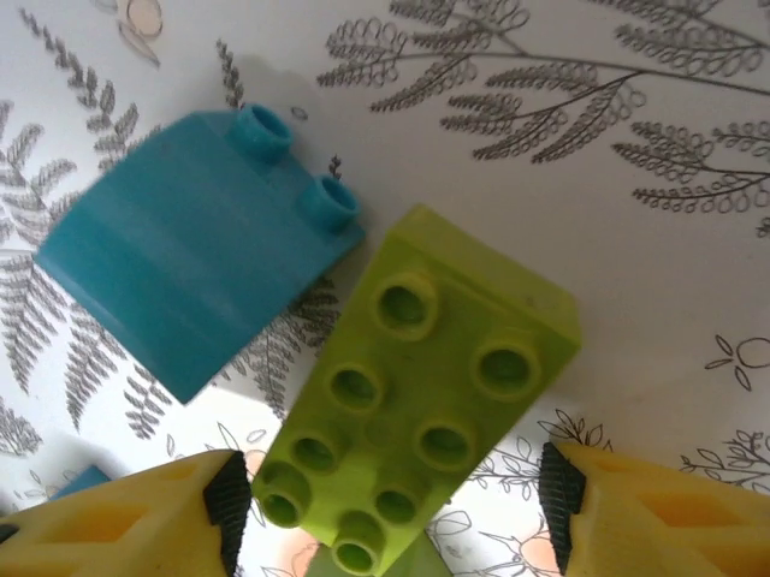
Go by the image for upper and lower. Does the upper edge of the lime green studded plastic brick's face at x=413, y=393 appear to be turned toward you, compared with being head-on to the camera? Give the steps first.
Normal (right, down, forward): x=-0.25, y=0.35, z=-0.90
Result: Yes.
